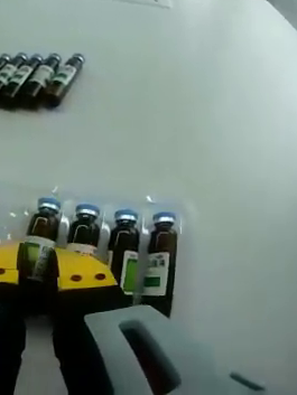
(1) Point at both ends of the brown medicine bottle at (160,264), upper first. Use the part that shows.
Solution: (163,211) and (153,316)
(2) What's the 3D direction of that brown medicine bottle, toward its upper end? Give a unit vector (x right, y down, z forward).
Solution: (0.01, -0.87, 0.50)
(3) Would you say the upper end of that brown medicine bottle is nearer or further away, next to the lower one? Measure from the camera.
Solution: further away
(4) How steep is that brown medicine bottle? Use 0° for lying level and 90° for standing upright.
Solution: 6 deg
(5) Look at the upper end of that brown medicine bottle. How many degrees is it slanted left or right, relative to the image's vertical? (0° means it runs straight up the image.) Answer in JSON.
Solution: {"direction": "right", "degrees": 5}
